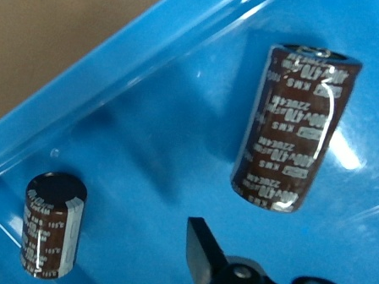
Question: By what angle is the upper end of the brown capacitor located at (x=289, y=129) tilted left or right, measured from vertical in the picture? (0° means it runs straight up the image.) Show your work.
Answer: Ends: upper (x=320, y=47); lower (x=259, y=206)
Result: 21 degrees right.

